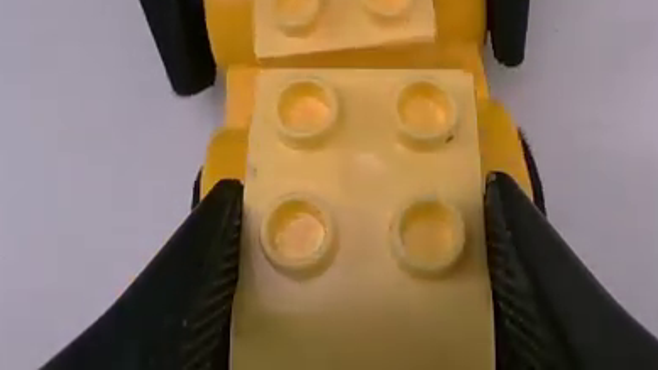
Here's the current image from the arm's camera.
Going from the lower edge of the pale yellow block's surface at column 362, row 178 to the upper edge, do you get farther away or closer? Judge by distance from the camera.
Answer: farther away
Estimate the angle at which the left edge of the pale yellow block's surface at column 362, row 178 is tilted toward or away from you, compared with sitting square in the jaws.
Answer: 2° away
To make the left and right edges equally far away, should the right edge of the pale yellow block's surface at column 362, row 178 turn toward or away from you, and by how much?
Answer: turn it 2° away from me
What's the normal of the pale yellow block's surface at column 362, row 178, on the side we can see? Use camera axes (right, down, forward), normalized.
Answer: x=-0.08, y=-0.28, z=-0.96
